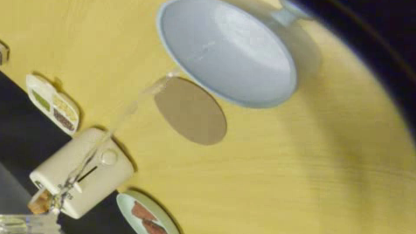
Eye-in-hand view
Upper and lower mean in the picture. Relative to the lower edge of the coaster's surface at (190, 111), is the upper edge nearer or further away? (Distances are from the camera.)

Nearer

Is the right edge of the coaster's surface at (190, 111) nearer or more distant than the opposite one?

Nearer

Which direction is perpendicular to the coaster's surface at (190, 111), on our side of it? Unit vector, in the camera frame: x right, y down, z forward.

(-0.59, 0.48, -0.65)

